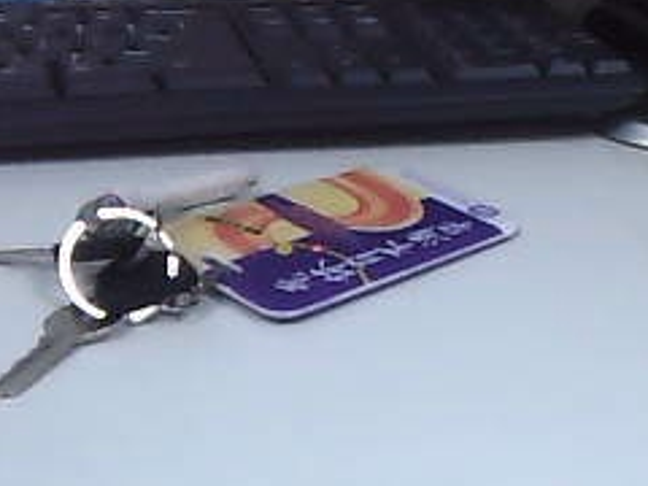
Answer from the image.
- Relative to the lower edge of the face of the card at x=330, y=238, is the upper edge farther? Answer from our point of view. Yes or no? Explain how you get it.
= Normal (right, down, forward): (0.04, -0.91, -0.42)
Result: Yes.
